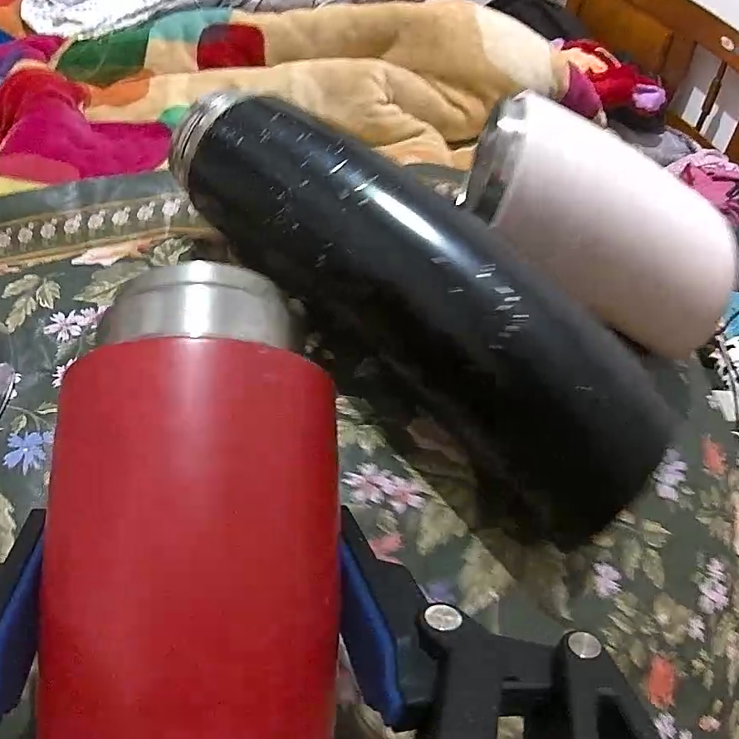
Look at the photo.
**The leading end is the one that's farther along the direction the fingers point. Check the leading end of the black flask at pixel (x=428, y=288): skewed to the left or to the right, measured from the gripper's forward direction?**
left

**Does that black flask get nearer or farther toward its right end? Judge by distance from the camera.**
nearer

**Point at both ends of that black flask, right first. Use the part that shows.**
(x=634, y=498) and (x=184, y=117)

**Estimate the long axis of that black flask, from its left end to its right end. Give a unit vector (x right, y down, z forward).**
(0.72, 0.66, -0.21)

